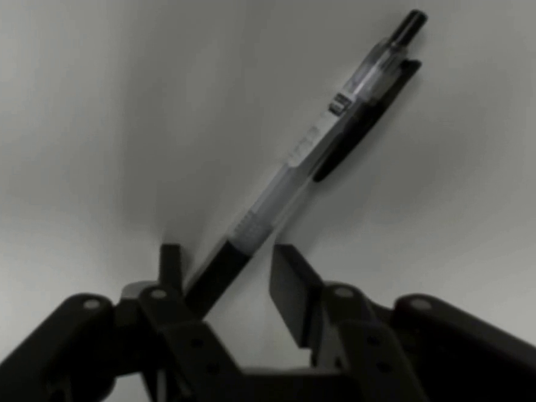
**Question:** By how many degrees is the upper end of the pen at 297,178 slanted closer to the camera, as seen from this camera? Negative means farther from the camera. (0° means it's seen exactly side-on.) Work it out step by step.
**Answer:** Ends: upper 431,17; lower 188,308
Axis, lower to upper (right, down, forward): [0.62, -0.78, -0.11]
Result: 2

